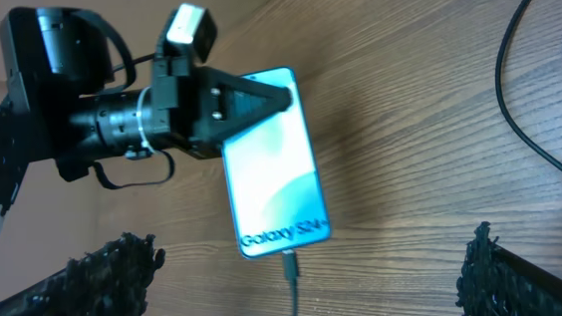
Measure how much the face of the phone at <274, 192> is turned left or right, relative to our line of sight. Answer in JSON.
{"direction": "left", "degrees": 8}
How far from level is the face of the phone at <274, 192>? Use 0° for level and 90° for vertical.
37 deg
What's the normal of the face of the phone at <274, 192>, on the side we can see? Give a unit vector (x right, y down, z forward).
x=-0.11, y=-0.18, z=-0.98
